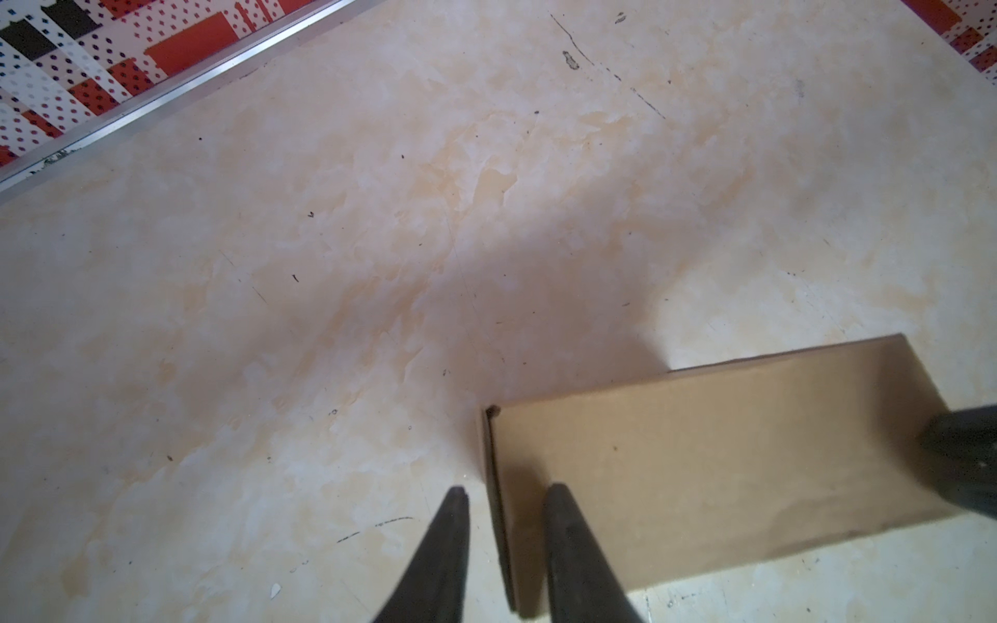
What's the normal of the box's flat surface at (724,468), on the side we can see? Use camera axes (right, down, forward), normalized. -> [0.07, -0.25, -0.97]
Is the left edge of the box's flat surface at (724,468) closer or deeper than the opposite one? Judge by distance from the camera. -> Closer.
